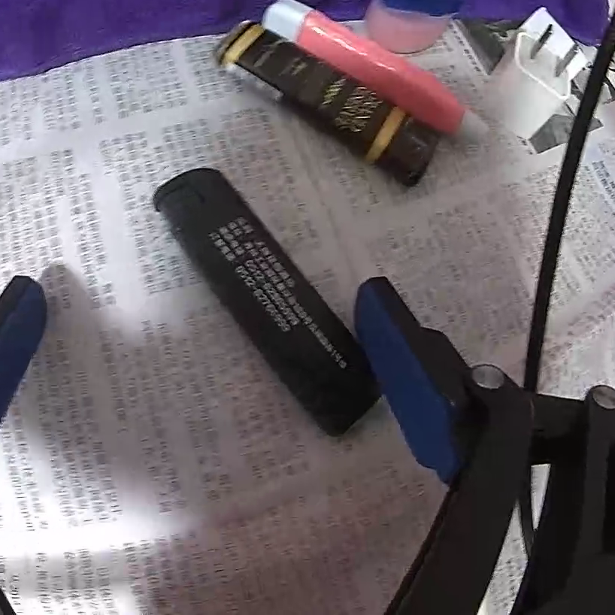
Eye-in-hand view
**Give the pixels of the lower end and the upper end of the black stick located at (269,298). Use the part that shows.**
(363,419) and (175,175)

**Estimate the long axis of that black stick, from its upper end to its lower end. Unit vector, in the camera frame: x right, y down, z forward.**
x=0.62, y=0.79, z=0.00

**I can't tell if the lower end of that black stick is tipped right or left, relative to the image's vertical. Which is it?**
right

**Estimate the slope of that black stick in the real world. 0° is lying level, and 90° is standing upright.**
1°

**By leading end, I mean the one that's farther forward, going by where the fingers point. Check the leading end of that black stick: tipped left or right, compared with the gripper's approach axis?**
left

